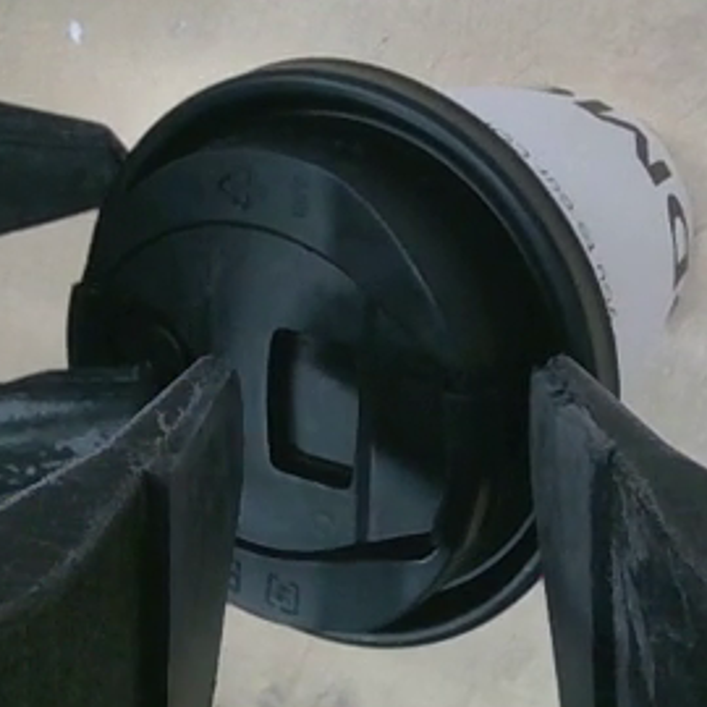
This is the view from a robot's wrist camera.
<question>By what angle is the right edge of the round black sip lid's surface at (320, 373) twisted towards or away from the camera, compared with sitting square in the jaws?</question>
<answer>Towards by 32°</answer>
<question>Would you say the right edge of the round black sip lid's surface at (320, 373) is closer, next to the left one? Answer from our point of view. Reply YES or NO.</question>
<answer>YES</answer>
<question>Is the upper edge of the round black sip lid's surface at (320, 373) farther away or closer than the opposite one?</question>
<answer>Closer</answer>
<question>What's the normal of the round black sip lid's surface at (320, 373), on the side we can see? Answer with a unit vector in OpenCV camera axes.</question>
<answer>x=-0.55, y=0.27, z=-0.79</answer>
